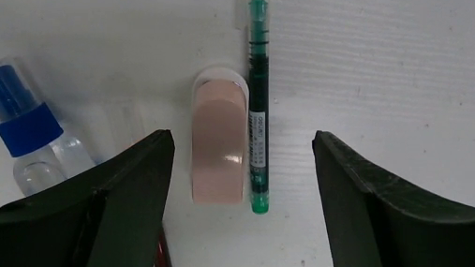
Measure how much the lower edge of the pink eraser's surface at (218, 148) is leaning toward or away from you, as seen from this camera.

Away from me by 34°.

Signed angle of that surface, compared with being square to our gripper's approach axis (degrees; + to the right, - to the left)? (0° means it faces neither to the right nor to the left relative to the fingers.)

4

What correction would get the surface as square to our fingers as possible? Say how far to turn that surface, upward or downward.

Turn it downward by 25°.

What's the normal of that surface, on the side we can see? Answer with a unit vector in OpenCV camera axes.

(0.02, 0.53, -0.85)

